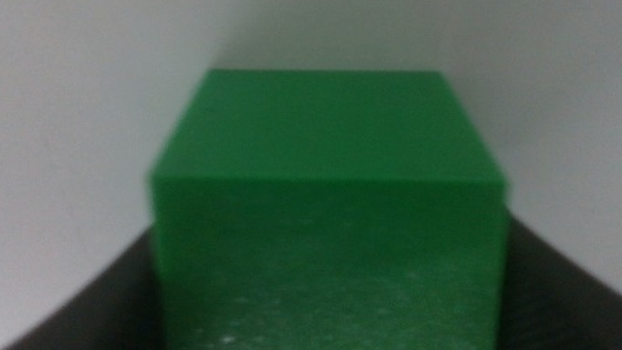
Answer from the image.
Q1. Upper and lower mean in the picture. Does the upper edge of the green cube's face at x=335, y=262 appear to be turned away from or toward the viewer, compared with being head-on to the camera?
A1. toward

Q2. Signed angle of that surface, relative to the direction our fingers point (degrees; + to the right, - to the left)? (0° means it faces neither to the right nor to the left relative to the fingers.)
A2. 2

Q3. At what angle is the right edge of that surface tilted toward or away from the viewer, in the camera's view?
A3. away by 5°

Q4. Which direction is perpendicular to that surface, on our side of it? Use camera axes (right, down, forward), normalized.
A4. [0.03, 0.34, -0.94]

